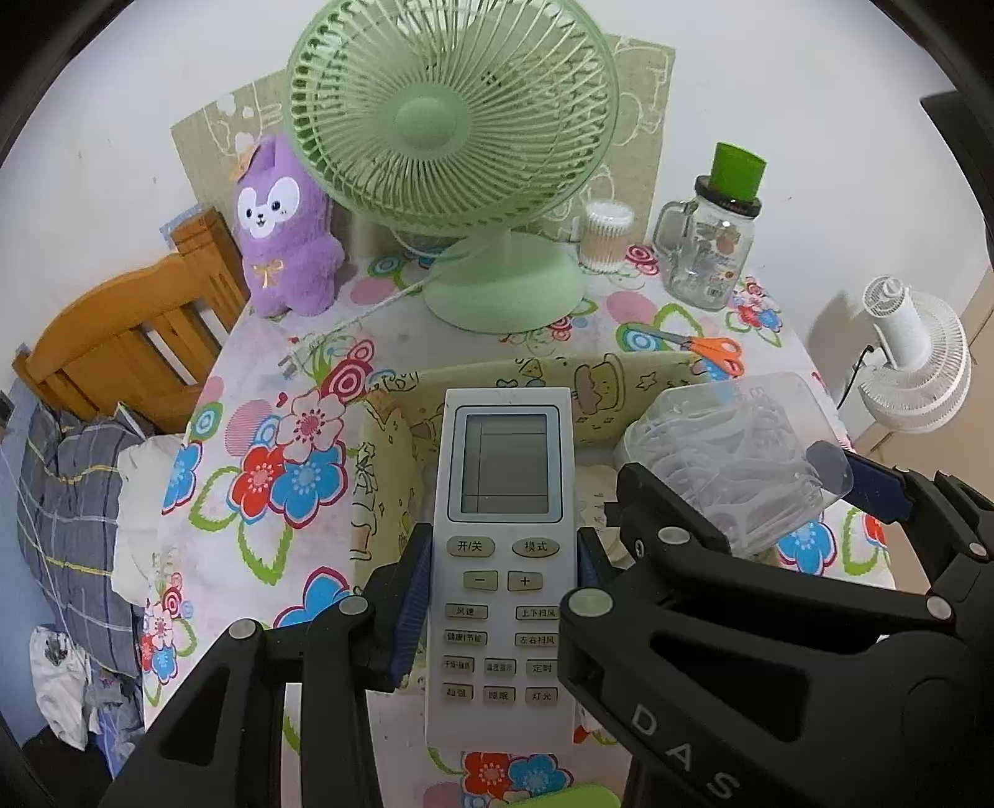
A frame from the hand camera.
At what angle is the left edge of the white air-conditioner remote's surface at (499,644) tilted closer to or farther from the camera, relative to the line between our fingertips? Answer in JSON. {"direction": "farther", "degrees": 3}
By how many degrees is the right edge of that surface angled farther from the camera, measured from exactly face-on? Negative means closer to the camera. -3
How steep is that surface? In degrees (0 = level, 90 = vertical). 16 degrees
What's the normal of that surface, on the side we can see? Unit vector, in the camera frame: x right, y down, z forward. [-0.05, -0.35, -0.94]
